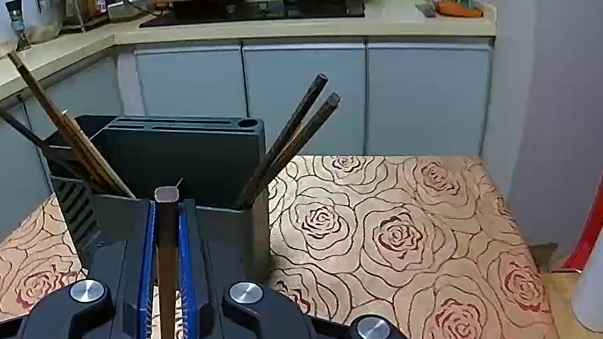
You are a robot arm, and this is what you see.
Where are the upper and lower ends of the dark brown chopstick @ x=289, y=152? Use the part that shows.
x=337, y=95 and x=239, y=208
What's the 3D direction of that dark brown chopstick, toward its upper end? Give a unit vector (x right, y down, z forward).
[0.51, -0.53, -0.68]
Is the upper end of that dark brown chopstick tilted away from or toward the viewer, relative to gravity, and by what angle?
toward the viewer by 24°
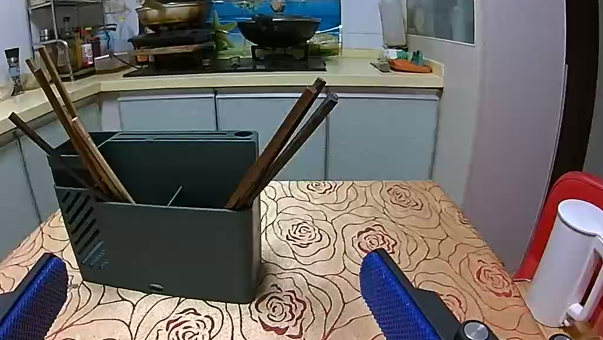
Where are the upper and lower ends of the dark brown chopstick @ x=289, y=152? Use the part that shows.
x=335, y=95 and x=241, y=207
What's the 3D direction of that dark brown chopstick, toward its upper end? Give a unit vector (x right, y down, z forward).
[0.58, -0.64, -0.51]
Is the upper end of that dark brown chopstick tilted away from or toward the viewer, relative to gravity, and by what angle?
toward the viewer by 17°
